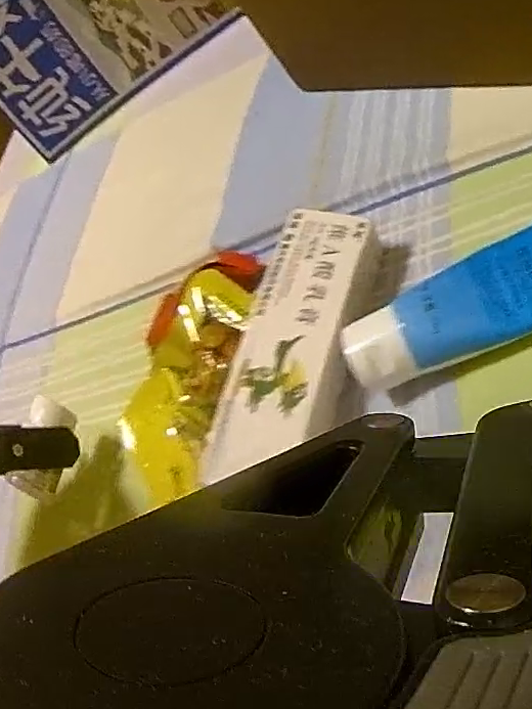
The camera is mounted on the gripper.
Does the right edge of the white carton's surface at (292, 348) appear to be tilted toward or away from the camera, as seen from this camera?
Toward the camera

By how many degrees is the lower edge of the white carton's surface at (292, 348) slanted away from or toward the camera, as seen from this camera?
Toward the camera by 30 deg

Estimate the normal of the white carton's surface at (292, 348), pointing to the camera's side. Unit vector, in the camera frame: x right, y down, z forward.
(-0.35, -0.46, -0.81)

